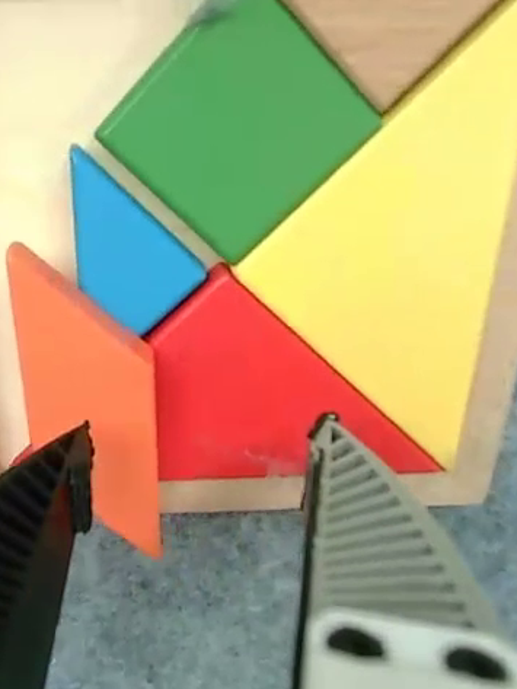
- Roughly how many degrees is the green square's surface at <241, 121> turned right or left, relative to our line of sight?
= Right by 9°.
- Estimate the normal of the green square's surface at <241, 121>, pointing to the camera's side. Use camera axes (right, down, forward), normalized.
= (0.17, 0.43, -0.89)
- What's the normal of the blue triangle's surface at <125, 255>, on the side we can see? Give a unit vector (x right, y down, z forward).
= (0.09, 0.43, -0.90)
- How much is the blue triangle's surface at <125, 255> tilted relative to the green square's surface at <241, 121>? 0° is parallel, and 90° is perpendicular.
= 4°.
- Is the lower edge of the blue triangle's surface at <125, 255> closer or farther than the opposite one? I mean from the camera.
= Farther.
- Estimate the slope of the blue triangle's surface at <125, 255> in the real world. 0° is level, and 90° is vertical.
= 1°.
